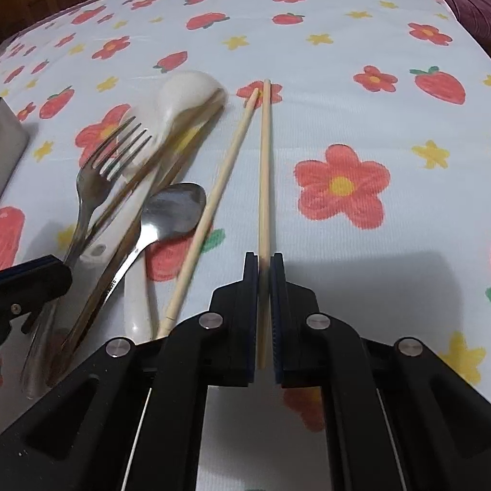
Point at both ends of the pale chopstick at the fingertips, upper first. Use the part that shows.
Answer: [265, 80] and [263, 369]
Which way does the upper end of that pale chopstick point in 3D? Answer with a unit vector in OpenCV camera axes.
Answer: [0.04, -0.90, 0.43]
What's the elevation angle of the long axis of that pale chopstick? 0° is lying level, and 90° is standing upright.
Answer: 2°.
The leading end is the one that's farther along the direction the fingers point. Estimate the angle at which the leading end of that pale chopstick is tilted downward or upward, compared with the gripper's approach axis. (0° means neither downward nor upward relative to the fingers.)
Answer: Up by 39°.
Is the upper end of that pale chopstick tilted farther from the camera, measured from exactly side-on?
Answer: Yes.
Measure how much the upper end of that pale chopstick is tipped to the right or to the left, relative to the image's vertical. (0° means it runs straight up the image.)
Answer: 0°.
